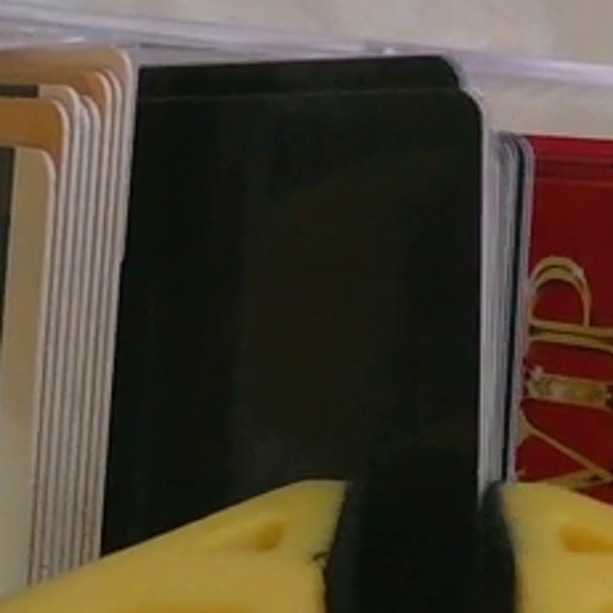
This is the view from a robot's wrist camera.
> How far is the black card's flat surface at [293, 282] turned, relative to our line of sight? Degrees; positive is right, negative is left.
-25
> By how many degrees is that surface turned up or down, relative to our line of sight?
Down by 2 degrees
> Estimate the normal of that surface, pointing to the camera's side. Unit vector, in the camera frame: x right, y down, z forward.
[-0.40, 0.06, -0.91]
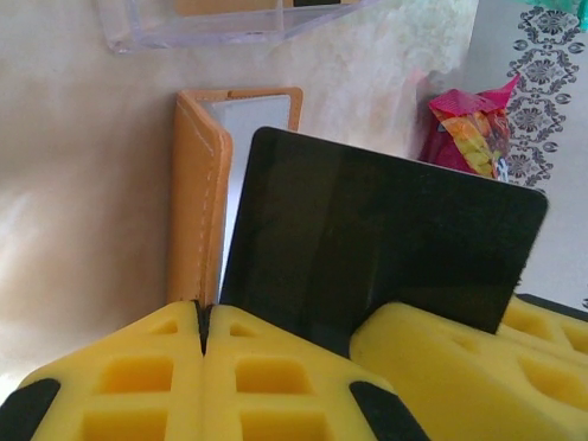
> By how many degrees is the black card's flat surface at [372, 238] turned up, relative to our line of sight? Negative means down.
-21
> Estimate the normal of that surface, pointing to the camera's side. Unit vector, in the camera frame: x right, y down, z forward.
[-0.15, 0.32, -0.93]
